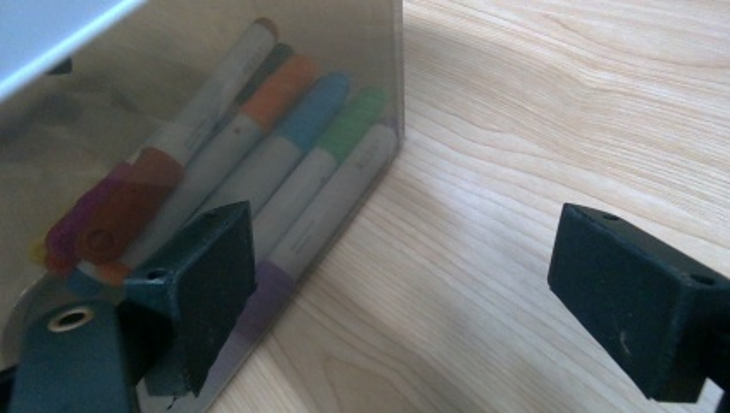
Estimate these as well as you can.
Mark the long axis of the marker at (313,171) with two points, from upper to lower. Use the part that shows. (380,89) and (247,254)
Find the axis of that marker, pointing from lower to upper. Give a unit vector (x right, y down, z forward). x=0.56, y=-0.78, z=0.28
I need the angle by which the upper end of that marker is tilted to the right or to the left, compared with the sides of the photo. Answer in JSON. {"direction": "right", "degrees": 39}
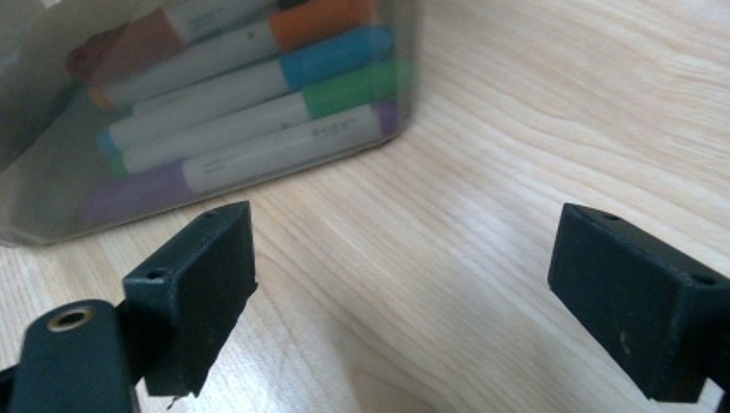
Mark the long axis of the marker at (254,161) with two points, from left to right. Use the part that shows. (81,217) and (398,114)
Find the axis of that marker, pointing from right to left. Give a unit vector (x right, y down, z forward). x=-0.95, y=0.30, z=0.05
